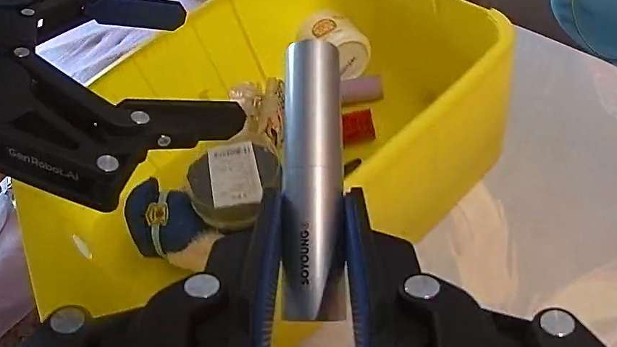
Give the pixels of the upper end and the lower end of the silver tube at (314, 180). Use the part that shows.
(318, 37) and (310, 321)
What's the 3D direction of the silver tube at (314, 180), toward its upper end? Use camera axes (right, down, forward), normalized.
[0.03, -0.94, 0.35]
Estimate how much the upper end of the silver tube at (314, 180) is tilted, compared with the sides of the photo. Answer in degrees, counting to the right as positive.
2
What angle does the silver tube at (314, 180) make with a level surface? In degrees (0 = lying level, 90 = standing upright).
12°
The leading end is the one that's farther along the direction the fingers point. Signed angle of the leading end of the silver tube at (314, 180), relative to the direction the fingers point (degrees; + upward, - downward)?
44
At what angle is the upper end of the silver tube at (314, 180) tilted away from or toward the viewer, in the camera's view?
away by 22°
